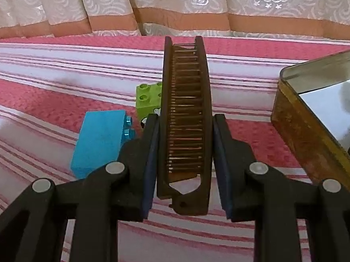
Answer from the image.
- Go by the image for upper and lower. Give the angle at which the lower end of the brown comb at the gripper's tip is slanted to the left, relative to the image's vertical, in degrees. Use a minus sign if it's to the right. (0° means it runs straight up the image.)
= 2
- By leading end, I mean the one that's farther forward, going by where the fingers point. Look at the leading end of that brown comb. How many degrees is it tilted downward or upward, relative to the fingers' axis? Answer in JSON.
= {"direction": "up", "degrees": 38}
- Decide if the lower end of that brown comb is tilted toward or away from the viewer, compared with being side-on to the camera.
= toward
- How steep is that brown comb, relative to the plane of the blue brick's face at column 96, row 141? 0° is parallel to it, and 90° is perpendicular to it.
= 22°
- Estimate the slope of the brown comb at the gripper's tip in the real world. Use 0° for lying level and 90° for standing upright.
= 22°
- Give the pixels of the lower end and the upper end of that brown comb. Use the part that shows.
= column 182, row 216 and column 187, row 36
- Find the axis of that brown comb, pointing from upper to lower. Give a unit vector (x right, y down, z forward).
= x=-0.05, y=0.94, z=-0.34
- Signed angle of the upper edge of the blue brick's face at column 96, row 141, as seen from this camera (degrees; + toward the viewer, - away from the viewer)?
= -42
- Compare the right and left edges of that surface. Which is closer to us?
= right
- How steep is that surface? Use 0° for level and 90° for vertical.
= 0°
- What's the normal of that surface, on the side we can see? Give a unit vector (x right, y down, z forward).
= x=-0.09, y=-0.67, z=-0.74
